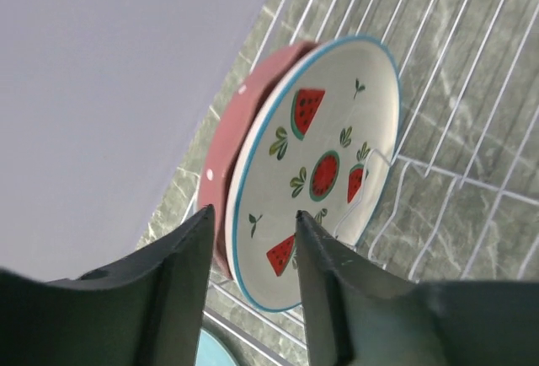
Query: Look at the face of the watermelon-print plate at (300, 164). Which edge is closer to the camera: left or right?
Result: the left edge
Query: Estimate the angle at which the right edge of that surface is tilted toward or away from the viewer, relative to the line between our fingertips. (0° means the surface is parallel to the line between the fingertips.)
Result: away from the viewer by 48 degrees
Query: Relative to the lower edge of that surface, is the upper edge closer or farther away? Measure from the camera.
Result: closer
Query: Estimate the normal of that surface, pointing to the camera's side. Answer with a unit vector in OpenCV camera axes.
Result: (0.74, 0.34, -0.58)
